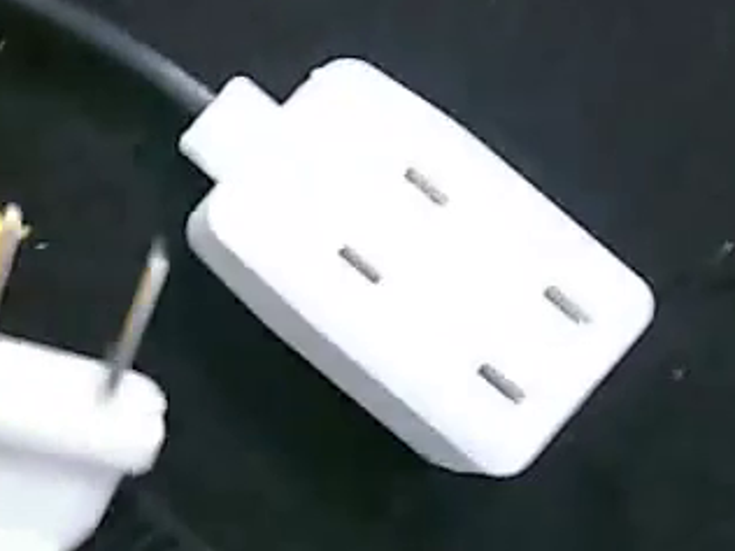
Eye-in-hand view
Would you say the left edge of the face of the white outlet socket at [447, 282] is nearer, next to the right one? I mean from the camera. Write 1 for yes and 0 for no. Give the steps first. Normal (right, down, forward): x=0.31, y=-0.08, z=-0.95
Result: 1
